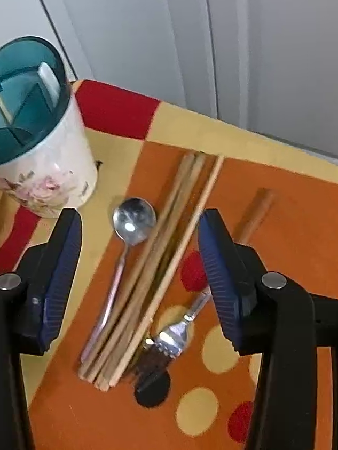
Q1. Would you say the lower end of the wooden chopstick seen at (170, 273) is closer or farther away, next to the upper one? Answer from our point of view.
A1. closer

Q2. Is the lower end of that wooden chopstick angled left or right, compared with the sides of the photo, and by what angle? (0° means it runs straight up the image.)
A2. left by 26°

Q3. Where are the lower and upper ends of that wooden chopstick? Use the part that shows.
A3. (109, 386) and (221, 154)

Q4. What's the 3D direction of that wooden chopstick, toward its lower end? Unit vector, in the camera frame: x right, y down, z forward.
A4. (-0.40, 0.84, -0.35)

